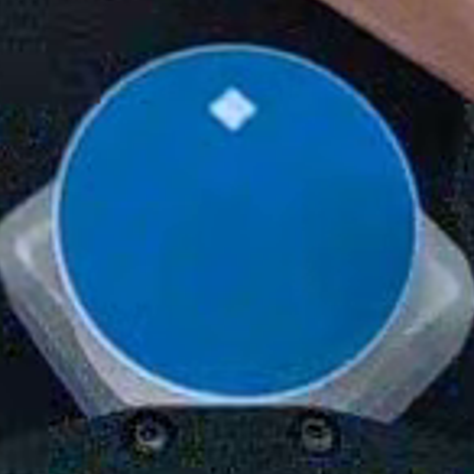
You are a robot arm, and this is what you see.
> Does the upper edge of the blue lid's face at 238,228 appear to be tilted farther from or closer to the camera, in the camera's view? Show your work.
Normal (right, down, forward): (0.01, -0.36, -0.93)
Result: farther
